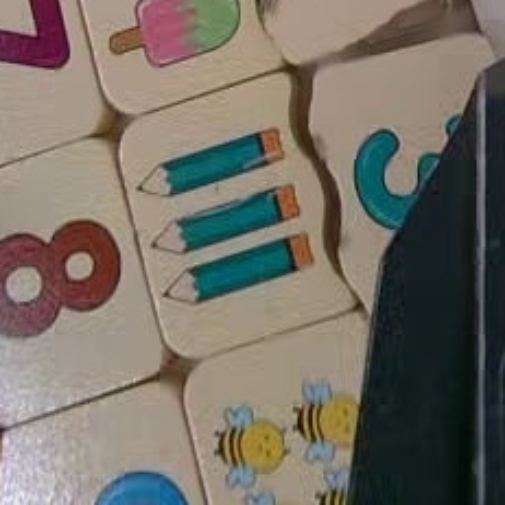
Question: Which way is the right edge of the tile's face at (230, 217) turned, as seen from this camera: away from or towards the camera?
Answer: Towards.

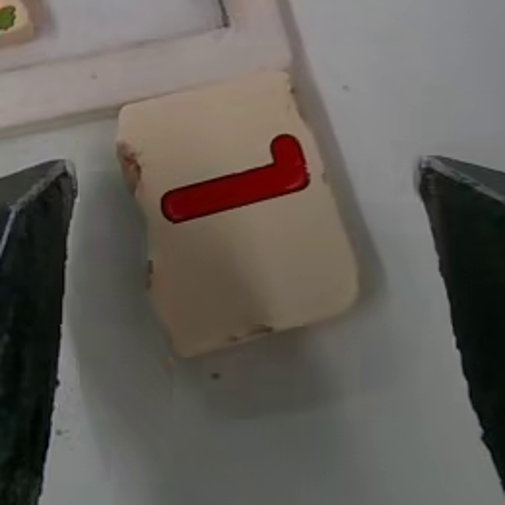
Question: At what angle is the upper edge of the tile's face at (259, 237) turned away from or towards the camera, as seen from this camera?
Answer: 13° away.

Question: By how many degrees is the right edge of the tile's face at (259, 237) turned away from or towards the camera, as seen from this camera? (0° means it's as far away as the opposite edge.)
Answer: 7° away.

